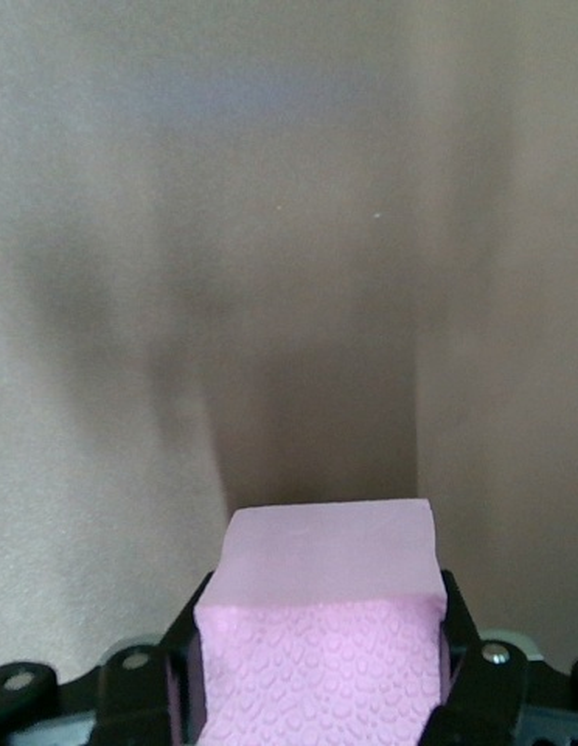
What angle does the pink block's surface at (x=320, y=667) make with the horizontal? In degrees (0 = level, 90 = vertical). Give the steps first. Normal (right, down, forward): [-0.06, -0.05, -1.00]
Up: [0.25, 0.26, -0.93]
Result: 25 degrees
